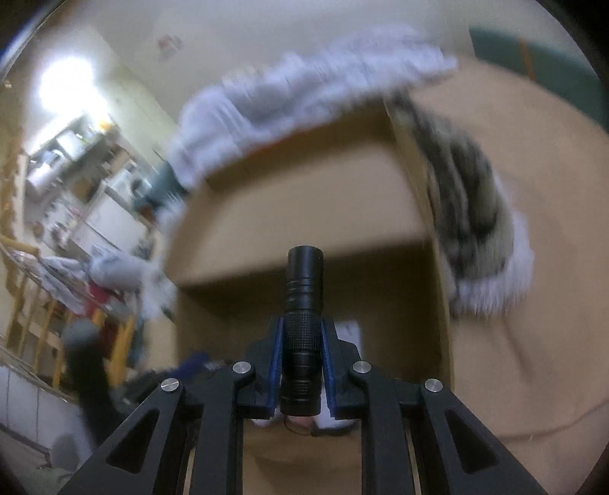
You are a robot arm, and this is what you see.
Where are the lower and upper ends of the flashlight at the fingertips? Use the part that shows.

(300, 417) and (306, 245)

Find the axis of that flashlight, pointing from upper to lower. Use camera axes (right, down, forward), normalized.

(-0.03, 0.89, -0.45)

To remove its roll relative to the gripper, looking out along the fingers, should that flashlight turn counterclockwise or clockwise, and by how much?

Turn it 2° counterclockwise.

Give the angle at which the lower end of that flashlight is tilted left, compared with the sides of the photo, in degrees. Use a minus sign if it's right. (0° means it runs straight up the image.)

2

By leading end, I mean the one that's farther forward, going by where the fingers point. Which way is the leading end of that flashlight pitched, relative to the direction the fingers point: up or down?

Up.

